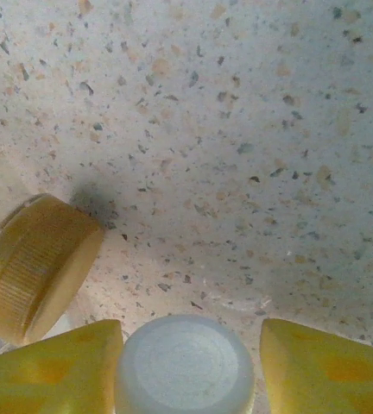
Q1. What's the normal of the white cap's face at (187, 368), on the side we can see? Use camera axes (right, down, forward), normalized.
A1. (0.01, -0.76, -0.64)

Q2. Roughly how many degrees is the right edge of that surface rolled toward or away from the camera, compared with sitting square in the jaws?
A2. 2 degrees away.

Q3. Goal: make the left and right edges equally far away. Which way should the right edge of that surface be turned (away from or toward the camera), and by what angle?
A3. Turn it 1 degree toward the camera.

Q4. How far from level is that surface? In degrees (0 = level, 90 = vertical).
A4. 76 degrees.

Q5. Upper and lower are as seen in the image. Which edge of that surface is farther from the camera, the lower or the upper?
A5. Upper.

